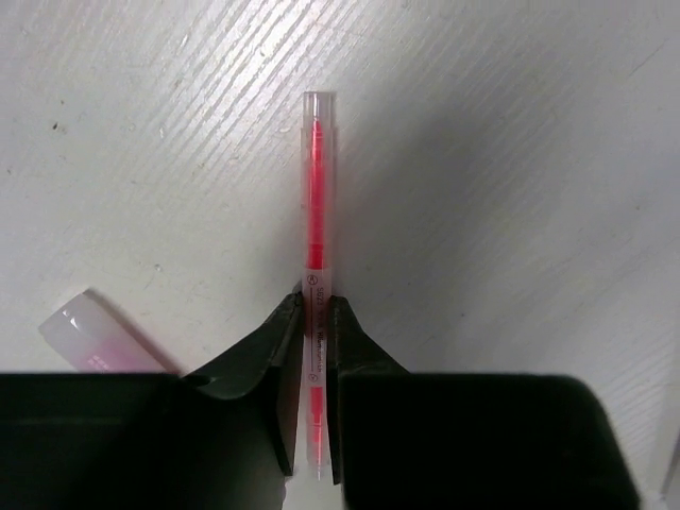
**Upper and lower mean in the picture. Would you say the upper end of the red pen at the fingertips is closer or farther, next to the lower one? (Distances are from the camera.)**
Closer

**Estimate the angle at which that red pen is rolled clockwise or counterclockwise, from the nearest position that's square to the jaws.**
2 deg clockwise

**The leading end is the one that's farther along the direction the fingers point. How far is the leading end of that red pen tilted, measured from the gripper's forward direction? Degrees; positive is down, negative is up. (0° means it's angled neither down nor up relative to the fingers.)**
-62

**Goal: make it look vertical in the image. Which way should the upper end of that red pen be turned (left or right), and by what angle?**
0 deg

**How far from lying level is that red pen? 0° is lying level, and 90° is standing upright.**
1 deg

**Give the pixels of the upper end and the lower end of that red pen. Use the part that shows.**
(318,92) and (315,478)

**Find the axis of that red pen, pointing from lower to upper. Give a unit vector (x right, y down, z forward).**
(0.03, -0.92, -0.38)

